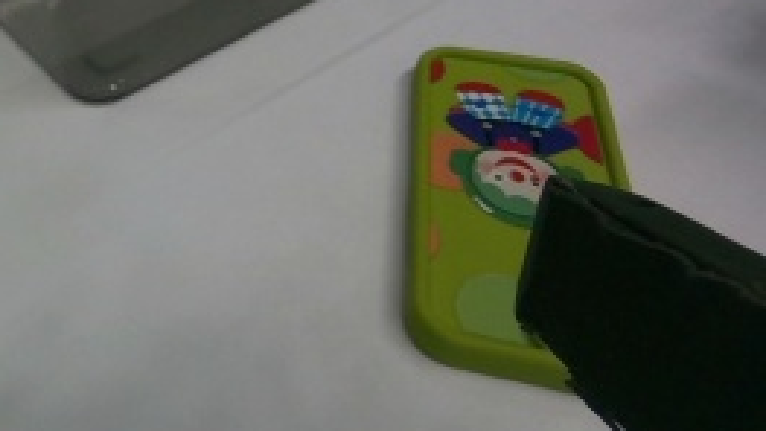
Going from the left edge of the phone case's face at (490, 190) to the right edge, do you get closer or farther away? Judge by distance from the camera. farther away
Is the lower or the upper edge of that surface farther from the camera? upper
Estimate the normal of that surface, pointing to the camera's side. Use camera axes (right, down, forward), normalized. x=0.24, y=-0.61, z=-0.76
